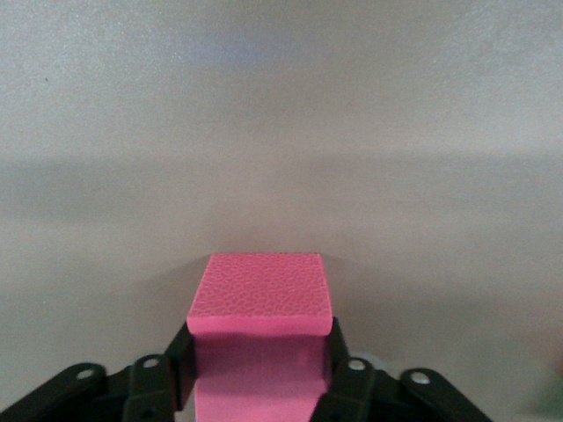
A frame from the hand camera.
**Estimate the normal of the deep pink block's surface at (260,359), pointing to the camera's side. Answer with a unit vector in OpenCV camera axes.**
x=0.01, y=0.26, z=-0.97

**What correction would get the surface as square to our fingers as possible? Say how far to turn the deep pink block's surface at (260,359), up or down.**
Turn it 11° up.

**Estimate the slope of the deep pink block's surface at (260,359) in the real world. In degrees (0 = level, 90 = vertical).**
2°.

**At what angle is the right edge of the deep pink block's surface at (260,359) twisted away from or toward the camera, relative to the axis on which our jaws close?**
1° away from the camera.

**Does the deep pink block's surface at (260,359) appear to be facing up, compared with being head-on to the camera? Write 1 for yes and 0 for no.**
0

